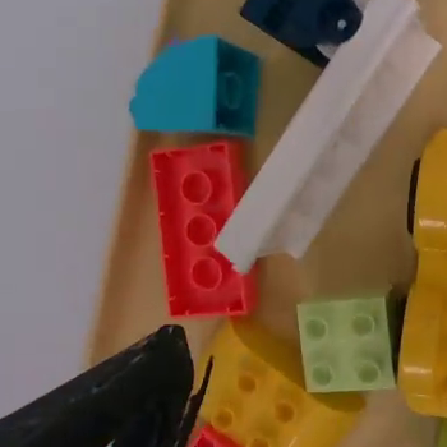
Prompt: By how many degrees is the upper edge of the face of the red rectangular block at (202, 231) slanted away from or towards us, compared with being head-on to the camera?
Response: 7 degrees towards us

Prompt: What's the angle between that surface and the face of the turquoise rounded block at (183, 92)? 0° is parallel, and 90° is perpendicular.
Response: 3 degrees

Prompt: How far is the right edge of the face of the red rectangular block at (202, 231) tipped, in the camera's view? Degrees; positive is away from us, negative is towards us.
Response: -31

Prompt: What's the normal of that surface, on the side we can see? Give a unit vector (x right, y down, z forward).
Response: [-0.49, 0.09, -0.87]

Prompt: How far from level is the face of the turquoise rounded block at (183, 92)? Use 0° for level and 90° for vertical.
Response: 4 degrees

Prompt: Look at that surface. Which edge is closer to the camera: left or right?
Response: the right edge

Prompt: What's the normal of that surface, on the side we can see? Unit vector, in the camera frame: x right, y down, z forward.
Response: [-0.53, 0.07, -0.85]

